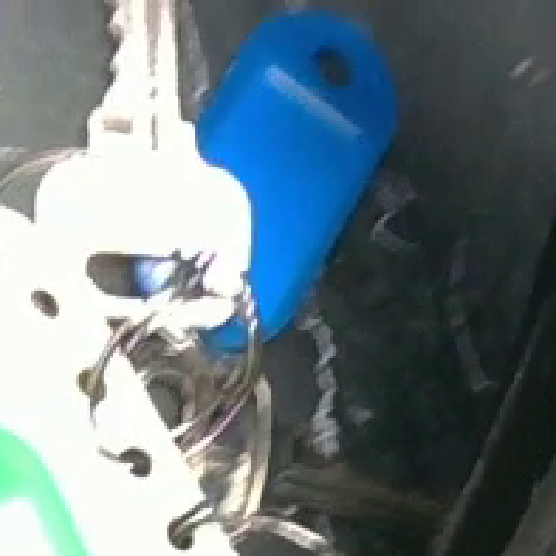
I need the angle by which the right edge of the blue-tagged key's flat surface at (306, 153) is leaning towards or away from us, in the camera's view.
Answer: away by 28 degrees
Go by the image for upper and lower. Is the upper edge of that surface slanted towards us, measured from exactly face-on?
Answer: no
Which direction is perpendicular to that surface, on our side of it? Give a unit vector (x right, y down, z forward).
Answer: [0.40, -0.31, -0.86]
